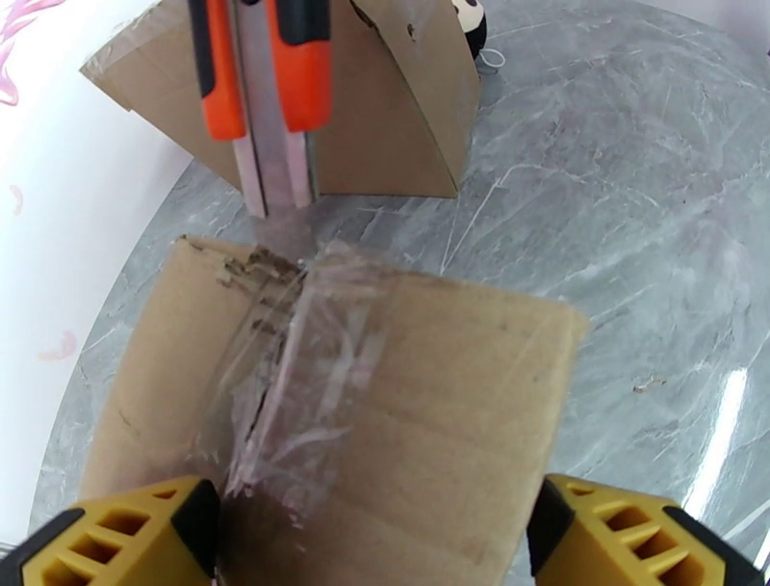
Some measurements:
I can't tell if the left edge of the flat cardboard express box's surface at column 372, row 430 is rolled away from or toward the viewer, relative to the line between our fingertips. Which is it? Away from the viewer.
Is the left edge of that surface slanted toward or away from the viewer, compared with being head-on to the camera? Away from the viewer.
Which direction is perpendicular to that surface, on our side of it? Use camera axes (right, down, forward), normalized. (-0.34, -0.38, -0.86)
